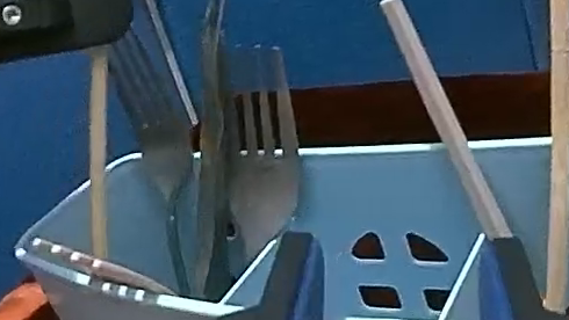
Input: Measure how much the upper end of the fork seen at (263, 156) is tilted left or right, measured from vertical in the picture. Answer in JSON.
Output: {"direction": "right", "degrees": 1}
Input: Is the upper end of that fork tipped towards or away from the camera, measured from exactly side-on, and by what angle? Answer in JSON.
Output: {"direction": "towards", "degrees": 26}
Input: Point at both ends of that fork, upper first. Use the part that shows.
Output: (265, 47) and (262, 264)
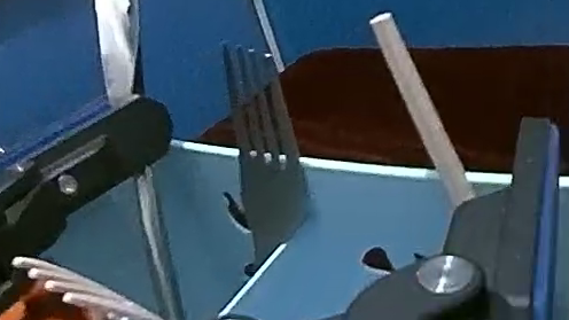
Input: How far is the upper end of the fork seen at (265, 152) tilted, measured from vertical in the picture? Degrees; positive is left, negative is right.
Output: 9
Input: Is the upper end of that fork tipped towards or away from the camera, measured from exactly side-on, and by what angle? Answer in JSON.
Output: {"direction": "towards", "degrees": 26}
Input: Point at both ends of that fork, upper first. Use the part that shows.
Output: (250, 43) and (286, 260)
